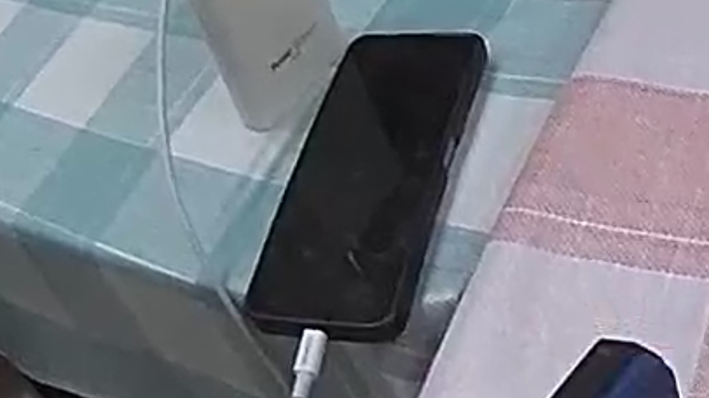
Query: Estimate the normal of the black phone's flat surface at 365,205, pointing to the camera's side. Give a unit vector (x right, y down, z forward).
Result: (-0.33, -0.65, -0.68)
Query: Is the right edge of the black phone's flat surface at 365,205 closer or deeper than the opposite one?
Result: Closer.
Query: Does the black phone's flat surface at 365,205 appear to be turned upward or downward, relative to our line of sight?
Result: Up.
